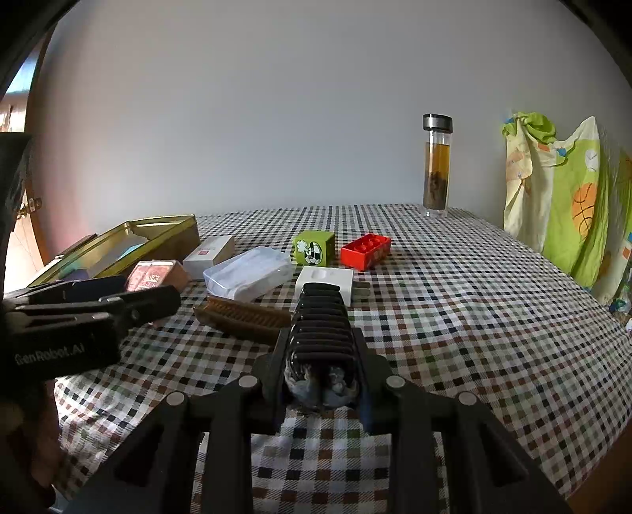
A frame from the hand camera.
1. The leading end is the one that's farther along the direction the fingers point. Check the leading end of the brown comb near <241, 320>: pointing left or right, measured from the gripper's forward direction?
left
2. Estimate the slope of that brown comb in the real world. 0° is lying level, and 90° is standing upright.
0 degrees
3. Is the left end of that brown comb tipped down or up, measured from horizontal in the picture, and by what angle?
14 degrees up
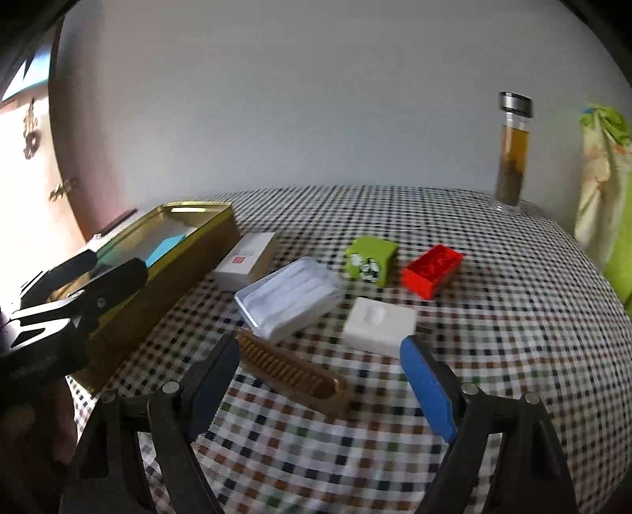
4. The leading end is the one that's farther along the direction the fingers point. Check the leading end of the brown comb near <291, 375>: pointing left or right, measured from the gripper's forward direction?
left
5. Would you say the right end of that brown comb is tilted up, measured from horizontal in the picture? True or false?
false
